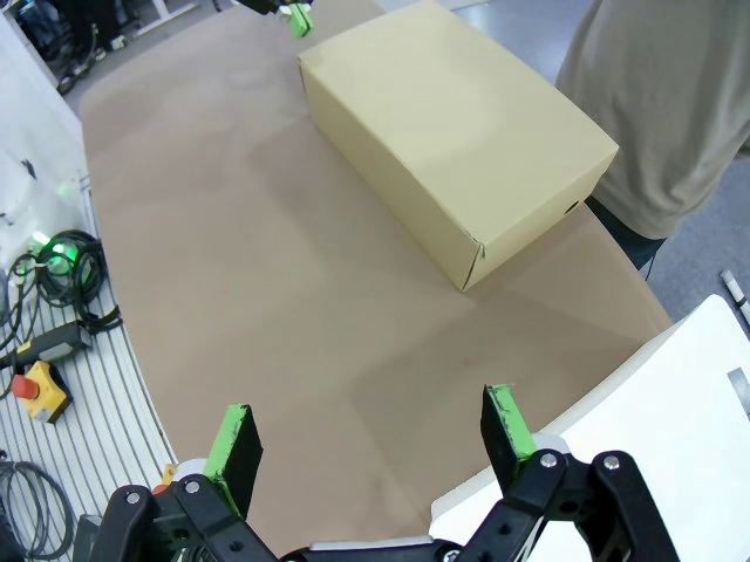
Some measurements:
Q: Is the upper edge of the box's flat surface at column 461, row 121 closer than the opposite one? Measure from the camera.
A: No
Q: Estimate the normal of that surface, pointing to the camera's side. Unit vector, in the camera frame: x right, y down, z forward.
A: x=-0.07, y=-0.36, z=-0.93
